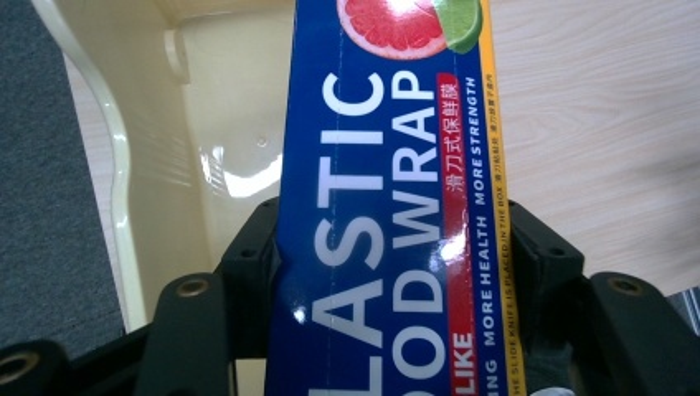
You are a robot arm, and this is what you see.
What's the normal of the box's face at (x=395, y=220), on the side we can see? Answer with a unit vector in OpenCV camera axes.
(-0.03, -0.27, -0.96)
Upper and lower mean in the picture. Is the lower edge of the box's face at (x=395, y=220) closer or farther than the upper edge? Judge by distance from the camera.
Closer
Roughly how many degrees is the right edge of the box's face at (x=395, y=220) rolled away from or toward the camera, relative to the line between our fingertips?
Toward the camera by 2°
